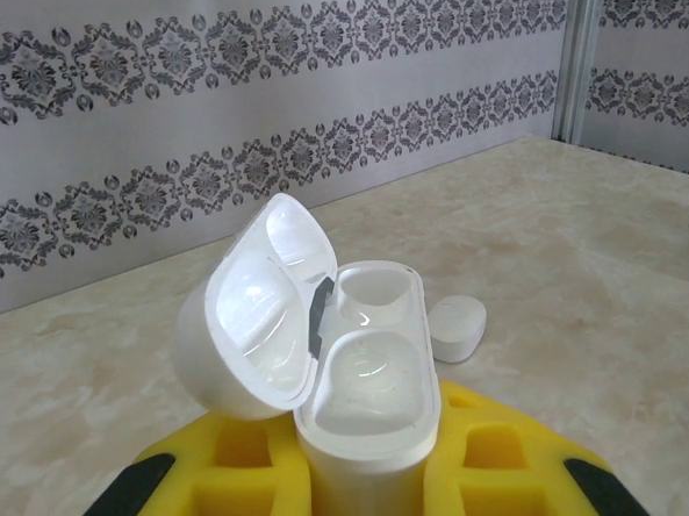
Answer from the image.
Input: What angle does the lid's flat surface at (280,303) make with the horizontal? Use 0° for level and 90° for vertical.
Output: 51 deg
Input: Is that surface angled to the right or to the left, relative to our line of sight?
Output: Right
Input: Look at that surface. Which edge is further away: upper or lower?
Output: Upper
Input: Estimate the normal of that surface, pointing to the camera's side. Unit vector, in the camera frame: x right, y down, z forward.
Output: [0.71, -0.54, -0.45]
